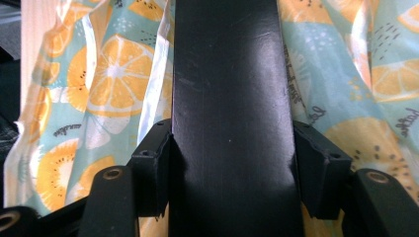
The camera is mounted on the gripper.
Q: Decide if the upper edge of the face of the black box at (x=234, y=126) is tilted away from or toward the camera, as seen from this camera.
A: Away.
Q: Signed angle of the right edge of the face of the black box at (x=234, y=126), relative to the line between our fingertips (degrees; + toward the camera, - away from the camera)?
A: 3
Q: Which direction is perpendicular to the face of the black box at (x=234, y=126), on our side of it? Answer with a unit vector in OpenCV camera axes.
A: x=-0.05, y=-0.27, z=-0.96
